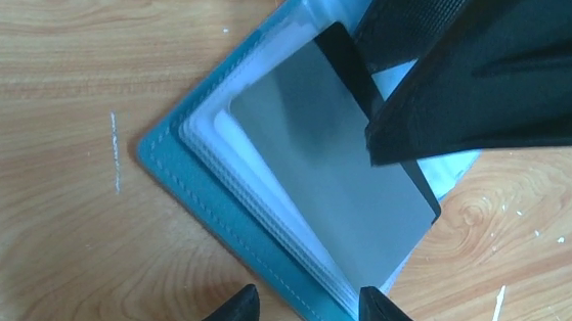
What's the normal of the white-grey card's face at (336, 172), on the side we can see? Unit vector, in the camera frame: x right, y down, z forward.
x=0.51, y=-0.10, z=-0.86

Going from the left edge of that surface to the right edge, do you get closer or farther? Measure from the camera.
Farther.

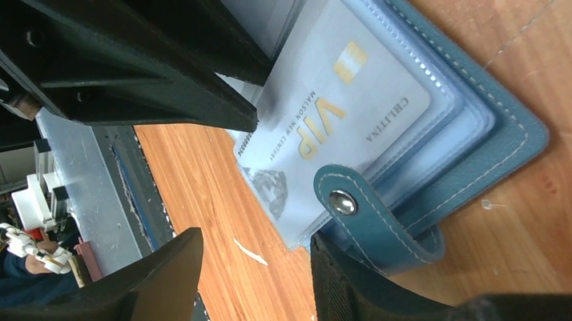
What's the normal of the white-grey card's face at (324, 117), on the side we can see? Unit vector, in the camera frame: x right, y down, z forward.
x=-0.72, y=0.22, z=-0.66

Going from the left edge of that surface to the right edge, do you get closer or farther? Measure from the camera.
Closer.

